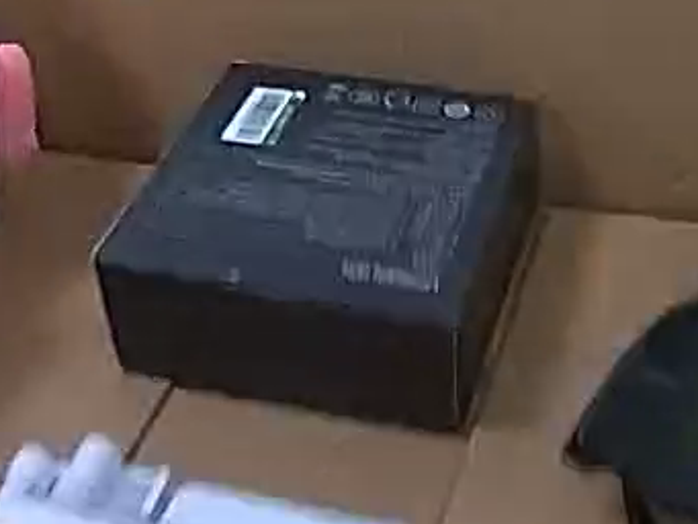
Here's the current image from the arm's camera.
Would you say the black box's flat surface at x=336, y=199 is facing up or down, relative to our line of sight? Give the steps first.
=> Normal (right, down, forward): [-0.07, -0.75, -0.66]
Result: up
